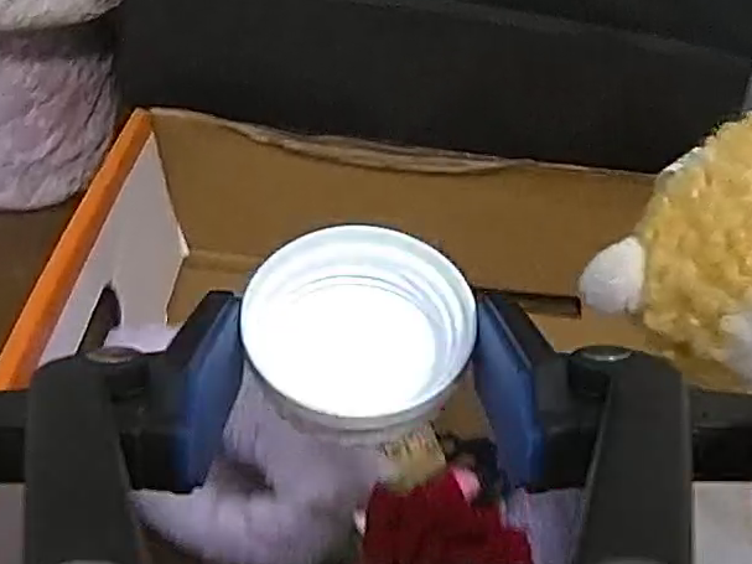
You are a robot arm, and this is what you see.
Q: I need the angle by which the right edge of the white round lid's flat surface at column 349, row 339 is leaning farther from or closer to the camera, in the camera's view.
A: 1° farther
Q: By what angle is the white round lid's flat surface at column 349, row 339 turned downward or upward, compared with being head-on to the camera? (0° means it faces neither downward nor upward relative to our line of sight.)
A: 32° up
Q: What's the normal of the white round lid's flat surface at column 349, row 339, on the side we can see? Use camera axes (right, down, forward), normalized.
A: (0.03, -0.58, -0.81)
